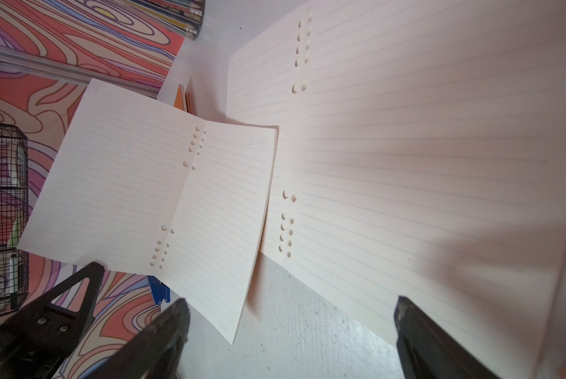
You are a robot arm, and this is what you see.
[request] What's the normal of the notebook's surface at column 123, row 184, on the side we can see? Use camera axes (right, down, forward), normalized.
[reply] x=0.41, y=0.10, z=-0.91
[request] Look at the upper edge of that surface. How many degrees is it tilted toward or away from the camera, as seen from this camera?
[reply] Toward by 5 degrees
